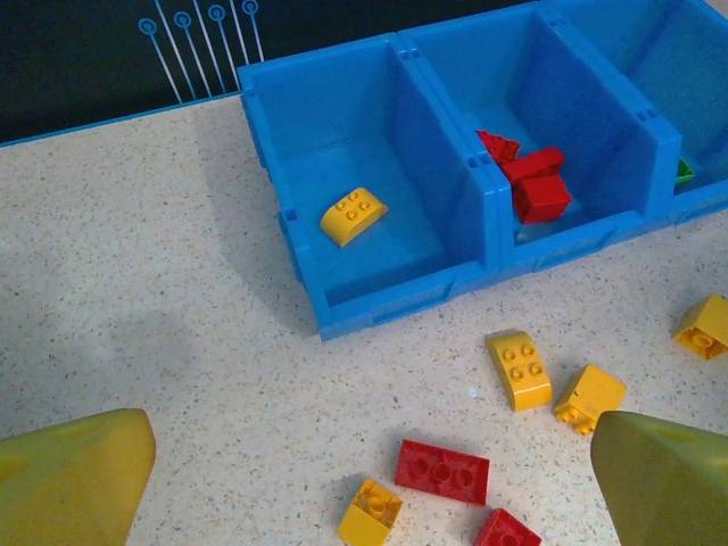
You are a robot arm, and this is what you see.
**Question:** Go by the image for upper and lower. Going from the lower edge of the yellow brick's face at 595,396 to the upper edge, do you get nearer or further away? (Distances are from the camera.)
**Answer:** further away

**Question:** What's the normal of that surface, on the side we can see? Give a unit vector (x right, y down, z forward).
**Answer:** (-0.02, -0.47, -0.88)

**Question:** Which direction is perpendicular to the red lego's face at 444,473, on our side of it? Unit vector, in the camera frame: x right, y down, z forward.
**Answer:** (-0.05, -0.40, -0.91)

